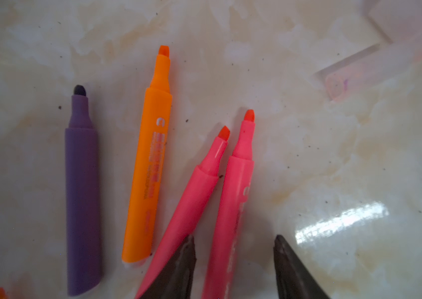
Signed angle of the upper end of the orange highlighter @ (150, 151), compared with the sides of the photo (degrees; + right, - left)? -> 8
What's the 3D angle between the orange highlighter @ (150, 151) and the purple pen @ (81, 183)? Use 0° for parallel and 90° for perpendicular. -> 10 deg
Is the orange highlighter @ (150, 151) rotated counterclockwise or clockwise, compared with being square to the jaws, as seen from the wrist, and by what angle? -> clockwise by 9 deg
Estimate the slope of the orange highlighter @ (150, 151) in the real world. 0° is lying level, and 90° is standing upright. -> 1 deg
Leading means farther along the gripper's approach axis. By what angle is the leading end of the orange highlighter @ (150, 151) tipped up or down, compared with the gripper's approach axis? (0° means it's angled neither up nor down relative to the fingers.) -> up by 63 deg
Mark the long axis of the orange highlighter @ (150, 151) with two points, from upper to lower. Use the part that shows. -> (165, 45) and (134, 265)
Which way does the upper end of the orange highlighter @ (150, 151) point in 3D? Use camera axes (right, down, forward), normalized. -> [0.14, -0.99, -0.02]
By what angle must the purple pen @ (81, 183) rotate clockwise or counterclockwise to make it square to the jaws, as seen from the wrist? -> turn it clockwise by 1 deg
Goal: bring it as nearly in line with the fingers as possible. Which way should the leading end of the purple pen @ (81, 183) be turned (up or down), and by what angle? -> turn it down by 63 deg
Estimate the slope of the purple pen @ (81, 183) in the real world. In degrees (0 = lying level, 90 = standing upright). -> 0 deg
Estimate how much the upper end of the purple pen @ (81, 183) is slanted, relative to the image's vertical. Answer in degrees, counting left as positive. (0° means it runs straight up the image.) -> 1
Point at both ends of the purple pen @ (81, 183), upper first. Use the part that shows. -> (79, 85) and (84, 292)
